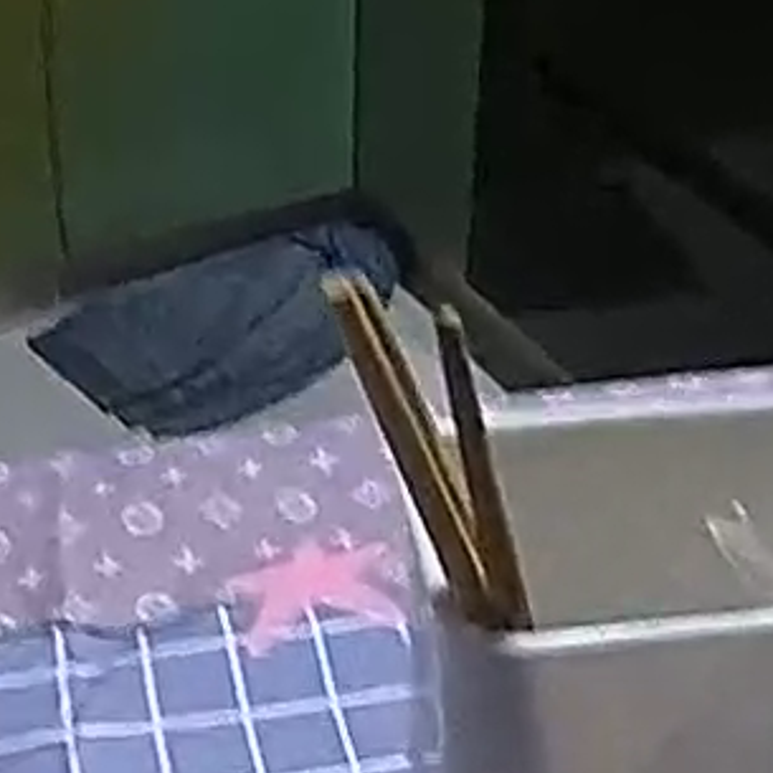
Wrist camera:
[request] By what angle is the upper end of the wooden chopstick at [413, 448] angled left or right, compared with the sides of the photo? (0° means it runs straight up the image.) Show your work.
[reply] Ends: upper [341, 271]; lower [486, 626]
Result: Left by 22°
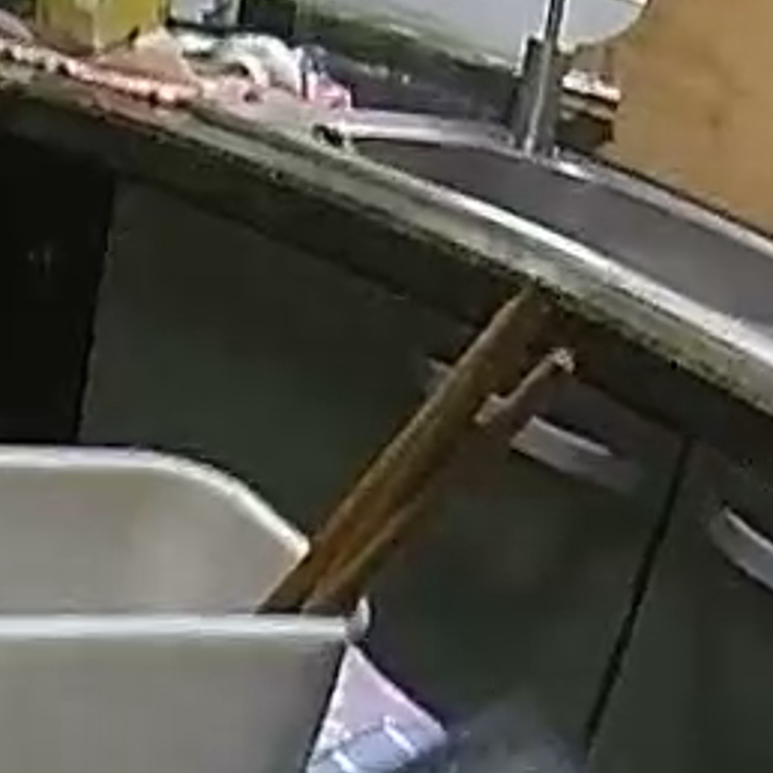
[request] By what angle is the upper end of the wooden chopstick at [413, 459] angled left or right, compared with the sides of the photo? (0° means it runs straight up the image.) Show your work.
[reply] Ends: upper [542, 295]; lower [281, 624]
Result: Right by 38°
